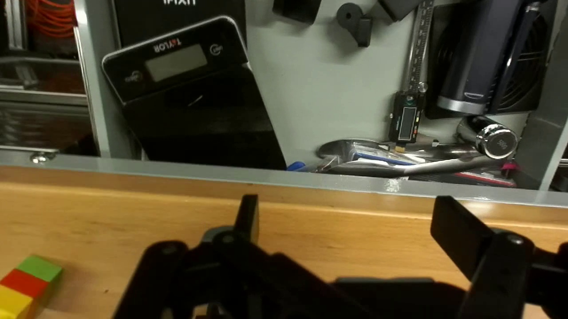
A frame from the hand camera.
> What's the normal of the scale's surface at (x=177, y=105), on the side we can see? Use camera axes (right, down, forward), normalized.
[0.09, 0.41, -0.91]
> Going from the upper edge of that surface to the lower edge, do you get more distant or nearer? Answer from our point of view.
More distant.
